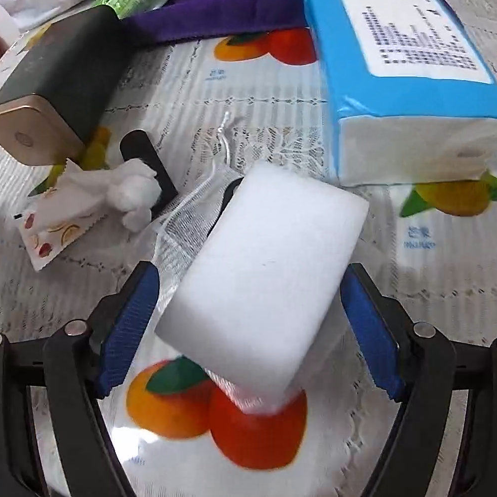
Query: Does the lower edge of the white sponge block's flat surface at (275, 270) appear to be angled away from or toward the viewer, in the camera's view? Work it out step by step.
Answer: Normal (right, down, forward): x=-0.10, y=-0.27, z=-0.96
Result: Toward the viewer
